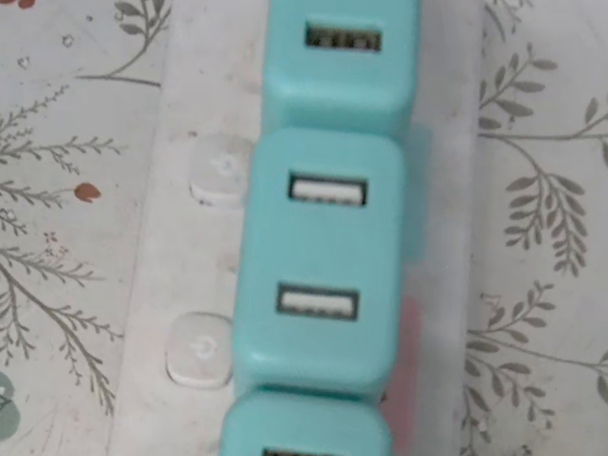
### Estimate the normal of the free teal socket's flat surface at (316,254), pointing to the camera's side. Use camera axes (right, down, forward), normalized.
[0.05, -0.51, -0.86]

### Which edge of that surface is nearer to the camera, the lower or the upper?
The lower edge

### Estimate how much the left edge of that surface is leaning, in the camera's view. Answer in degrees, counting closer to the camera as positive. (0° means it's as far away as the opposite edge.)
4

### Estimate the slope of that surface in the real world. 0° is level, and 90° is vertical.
0°

